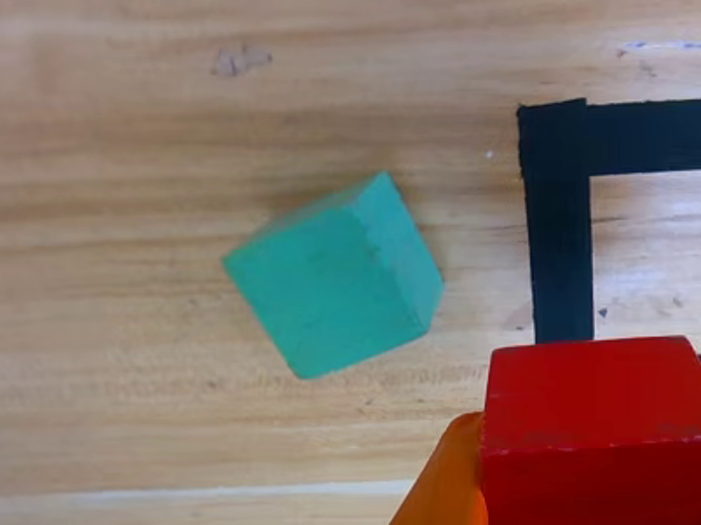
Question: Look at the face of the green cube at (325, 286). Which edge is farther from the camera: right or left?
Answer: left

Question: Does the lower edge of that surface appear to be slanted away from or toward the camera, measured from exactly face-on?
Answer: away

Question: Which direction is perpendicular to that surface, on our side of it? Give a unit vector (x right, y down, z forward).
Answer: [-0.25, 0.30, -0.92]

